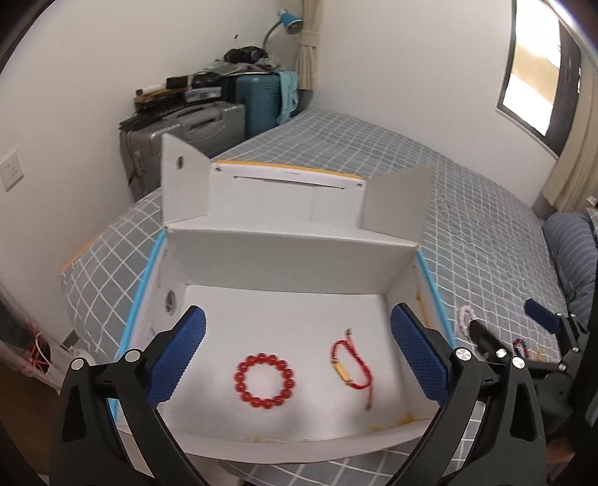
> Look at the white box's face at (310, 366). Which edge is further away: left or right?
right
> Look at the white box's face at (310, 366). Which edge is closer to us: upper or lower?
lower
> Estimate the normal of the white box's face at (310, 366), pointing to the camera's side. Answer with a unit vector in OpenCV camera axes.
[0.15, -0.68, -0.72]
